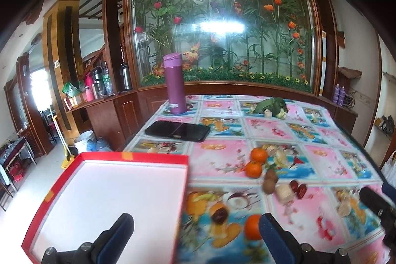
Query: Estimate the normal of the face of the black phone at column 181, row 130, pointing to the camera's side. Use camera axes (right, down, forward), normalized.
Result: x=-0.01, y=-0.87, z=-0.49
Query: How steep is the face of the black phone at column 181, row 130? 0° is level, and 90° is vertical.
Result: 4°
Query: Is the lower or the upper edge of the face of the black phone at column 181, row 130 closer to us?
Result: lower
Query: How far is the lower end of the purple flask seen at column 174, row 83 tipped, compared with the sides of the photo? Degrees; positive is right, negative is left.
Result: 6
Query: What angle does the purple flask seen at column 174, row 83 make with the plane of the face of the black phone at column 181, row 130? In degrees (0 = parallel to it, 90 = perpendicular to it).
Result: 87°
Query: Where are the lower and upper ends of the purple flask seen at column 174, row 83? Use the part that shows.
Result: column 178, row 114 and column 171, row 53
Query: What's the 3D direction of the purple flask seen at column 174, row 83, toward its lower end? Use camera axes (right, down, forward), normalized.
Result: x=0.05, y=0.89, z=0.45
